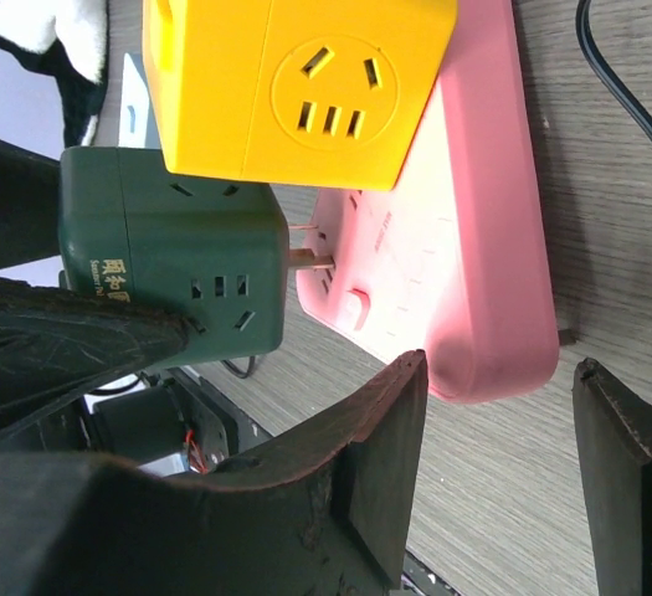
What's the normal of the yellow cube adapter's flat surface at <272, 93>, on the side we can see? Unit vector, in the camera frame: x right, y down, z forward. [0.23, 0.73, -0.64]
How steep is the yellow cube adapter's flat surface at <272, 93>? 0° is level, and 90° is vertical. 76 degrees
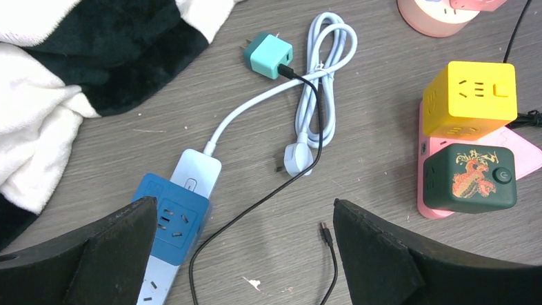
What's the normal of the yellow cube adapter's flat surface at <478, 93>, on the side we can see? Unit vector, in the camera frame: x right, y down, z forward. [-0.07, -0.28, -0.96]
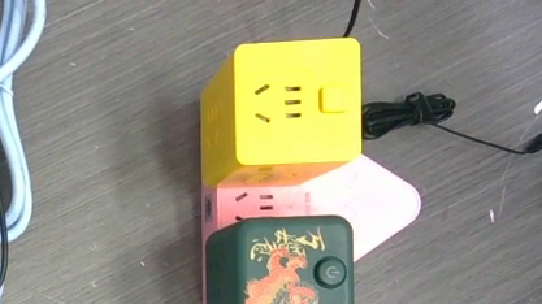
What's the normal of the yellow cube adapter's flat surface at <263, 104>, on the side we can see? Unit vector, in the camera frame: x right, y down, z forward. [0.36, -0.22, -0.91]
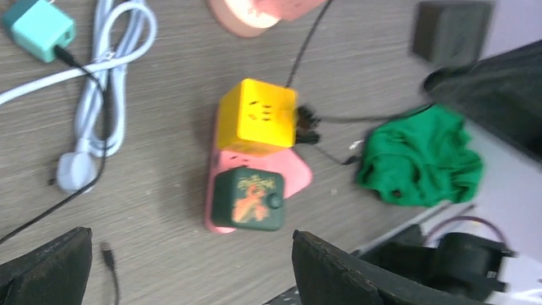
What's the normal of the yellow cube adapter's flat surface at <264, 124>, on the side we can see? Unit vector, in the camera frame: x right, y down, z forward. [0.48, -0.16, -0.86]
